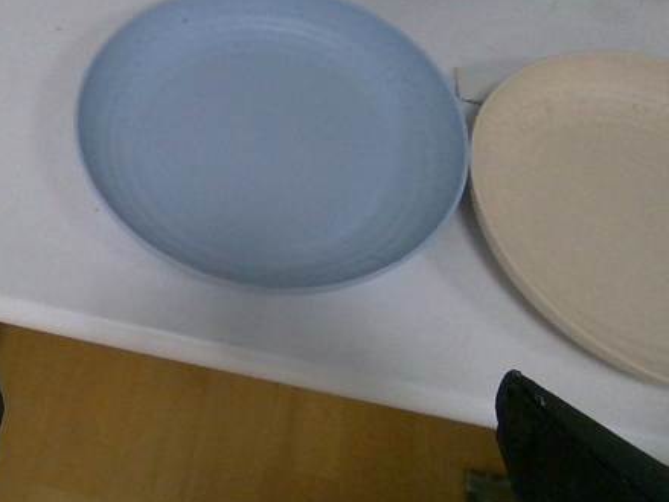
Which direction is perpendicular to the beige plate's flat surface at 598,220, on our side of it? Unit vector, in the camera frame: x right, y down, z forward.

[0.24, -0.49, -0.84]

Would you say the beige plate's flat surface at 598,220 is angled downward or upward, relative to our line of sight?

Upward

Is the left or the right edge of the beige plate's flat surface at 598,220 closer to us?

The left edge

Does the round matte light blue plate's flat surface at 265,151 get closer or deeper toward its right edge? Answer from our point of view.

Deeper

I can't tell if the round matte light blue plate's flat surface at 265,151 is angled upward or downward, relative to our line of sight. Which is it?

Upward

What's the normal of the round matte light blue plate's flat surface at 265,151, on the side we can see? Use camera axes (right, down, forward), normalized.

[0.25, -0.49, -0.84]

